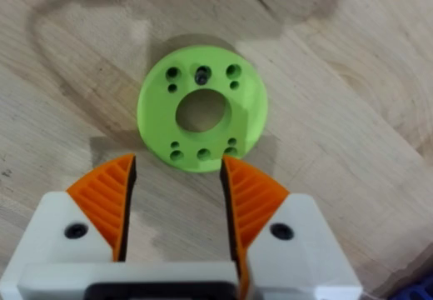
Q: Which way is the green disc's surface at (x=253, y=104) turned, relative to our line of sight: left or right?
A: Right.
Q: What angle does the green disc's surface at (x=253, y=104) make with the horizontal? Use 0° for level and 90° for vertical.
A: 1 degree.
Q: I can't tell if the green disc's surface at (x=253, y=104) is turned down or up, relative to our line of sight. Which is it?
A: Down.
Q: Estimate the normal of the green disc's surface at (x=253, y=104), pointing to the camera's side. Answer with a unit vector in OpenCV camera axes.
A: (0.19, 0.44, -0.88)
